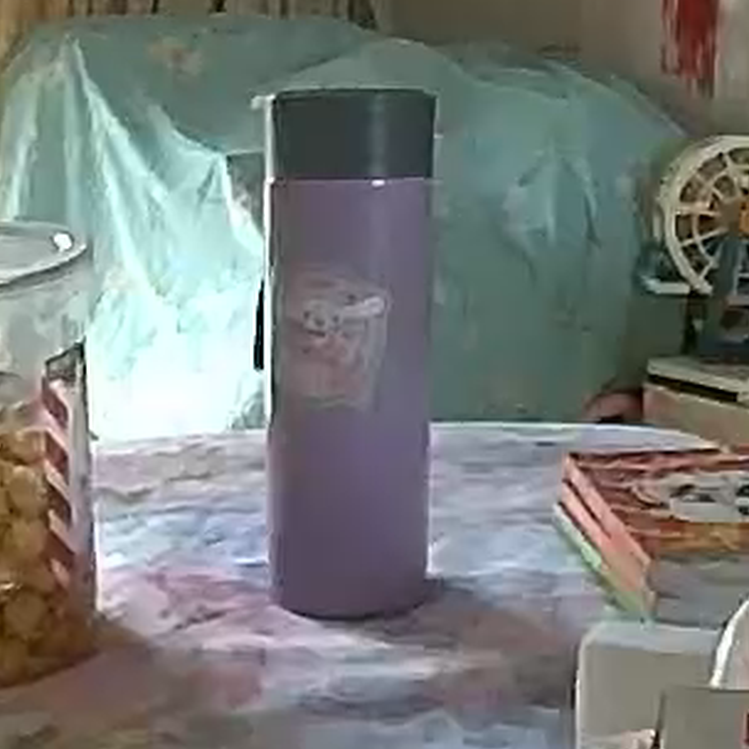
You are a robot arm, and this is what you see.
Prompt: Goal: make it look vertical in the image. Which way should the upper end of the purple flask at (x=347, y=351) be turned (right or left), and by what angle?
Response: 0°

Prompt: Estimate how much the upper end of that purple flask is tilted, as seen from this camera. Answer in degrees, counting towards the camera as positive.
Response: 11

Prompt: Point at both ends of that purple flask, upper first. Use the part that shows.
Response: (x=352, y=87) and (x=347, y=617)

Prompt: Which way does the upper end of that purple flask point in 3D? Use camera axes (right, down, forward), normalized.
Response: [0.00, -0.98, -0.19]

